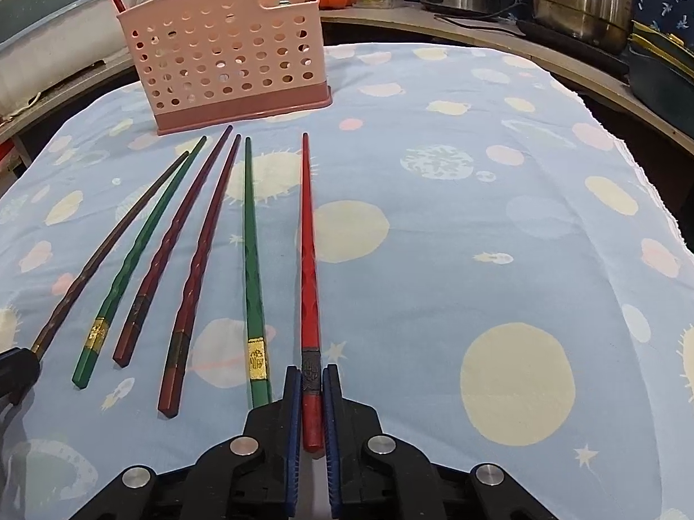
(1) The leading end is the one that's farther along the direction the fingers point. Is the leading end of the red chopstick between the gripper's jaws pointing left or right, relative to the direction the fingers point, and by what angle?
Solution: Left by 2°
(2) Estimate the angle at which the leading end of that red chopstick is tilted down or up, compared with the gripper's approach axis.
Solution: Up by 34°
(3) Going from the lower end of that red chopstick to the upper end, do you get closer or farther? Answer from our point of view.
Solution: Farther
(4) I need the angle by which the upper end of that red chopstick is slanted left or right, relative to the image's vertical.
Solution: Left by 2°
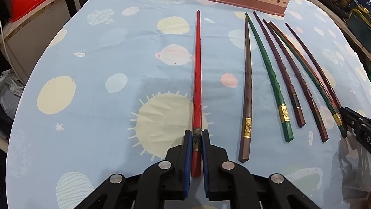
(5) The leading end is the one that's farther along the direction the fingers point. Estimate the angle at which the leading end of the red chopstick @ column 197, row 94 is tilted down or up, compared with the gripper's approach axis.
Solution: Up by 39°
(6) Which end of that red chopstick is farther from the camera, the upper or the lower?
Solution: The upper end
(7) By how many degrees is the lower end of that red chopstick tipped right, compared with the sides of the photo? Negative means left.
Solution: -1
